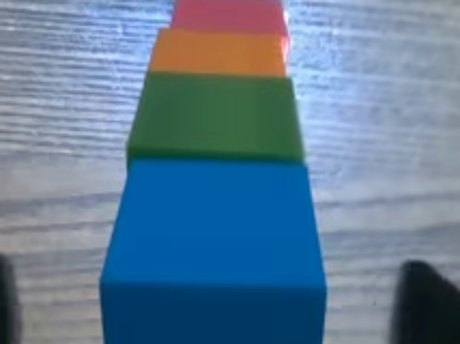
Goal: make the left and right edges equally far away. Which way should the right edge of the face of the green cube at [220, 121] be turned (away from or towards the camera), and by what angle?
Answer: Turn it towards the camera by 4 degrees.
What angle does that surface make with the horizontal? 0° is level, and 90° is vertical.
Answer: 88 degrees.
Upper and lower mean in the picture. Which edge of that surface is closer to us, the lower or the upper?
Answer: The lower edge.
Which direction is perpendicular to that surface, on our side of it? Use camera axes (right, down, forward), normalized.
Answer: [0.04, -0.83, -0.55]
